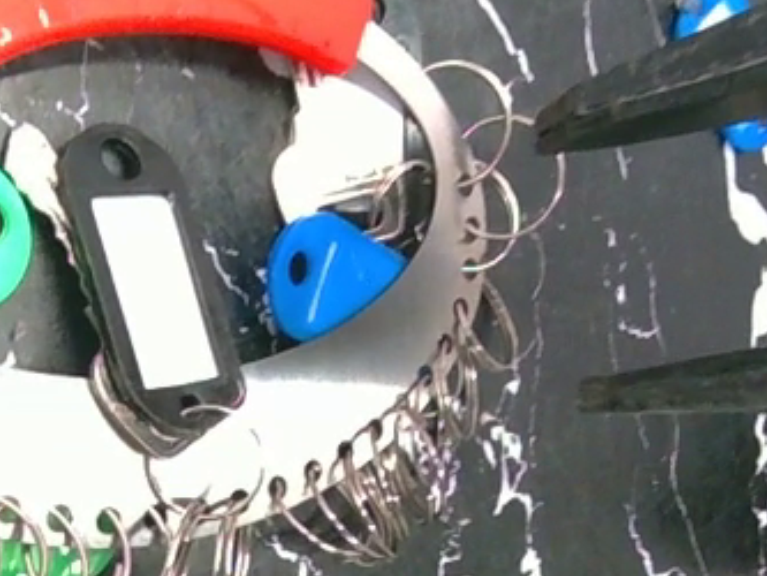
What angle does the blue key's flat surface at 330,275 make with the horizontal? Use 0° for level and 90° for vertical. 4 degrees
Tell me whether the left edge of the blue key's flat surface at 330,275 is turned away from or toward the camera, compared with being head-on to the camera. toward the camera
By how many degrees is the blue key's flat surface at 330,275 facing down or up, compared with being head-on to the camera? up by 1 degree
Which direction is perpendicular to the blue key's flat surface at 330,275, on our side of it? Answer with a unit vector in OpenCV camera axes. x=0.67, y=0.00, z=-0.74
